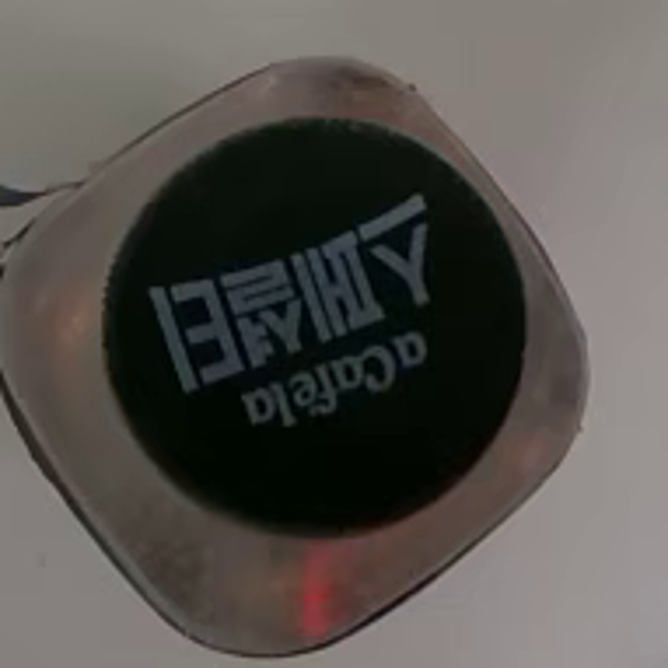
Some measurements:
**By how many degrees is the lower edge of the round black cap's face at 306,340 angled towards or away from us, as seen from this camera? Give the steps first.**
Normal (right, down, forward): x=0.05, y=-0.03, z=-1.00
Result: towards us by 1°

